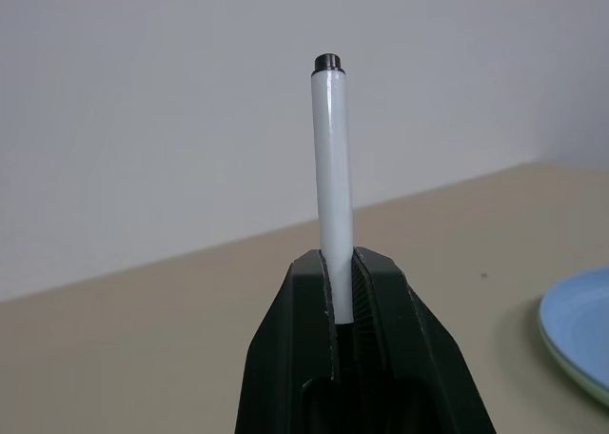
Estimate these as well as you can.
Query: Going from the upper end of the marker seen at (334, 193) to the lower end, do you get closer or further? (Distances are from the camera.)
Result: closer
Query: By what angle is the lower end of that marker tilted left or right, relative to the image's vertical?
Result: right by 3°
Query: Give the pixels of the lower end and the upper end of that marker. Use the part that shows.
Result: (342, 324) and (326, 54)
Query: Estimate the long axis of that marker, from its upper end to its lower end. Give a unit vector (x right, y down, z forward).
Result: [0.05, 0.99, -0.13]
